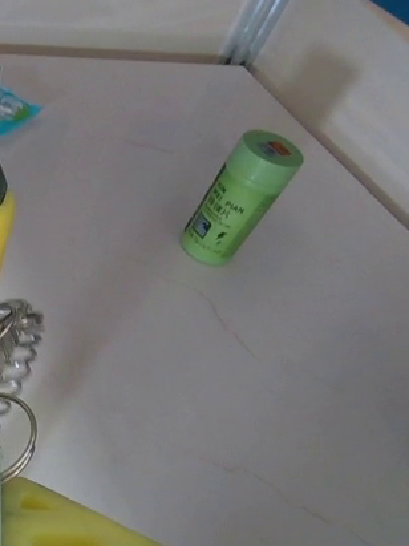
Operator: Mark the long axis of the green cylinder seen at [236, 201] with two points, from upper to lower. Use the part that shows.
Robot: [279, 135] and [198, 260]
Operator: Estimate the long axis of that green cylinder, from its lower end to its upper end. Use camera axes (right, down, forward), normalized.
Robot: [0.44, -0.70, -0.57]
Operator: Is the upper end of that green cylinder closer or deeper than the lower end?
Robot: closer
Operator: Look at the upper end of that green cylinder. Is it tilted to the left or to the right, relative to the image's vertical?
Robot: right
